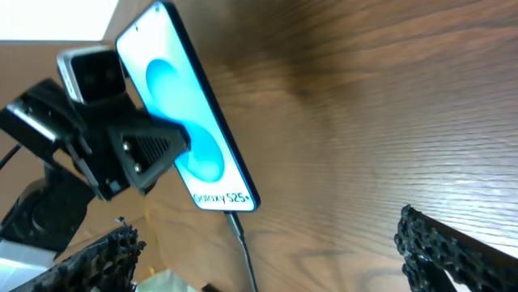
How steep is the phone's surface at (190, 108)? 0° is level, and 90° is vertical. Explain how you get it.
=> Normal (right, down, forward): [-0.52, 0.44, -0.73]
Up: [-0.74, 0.24, -0.62]
Result: 18 deg
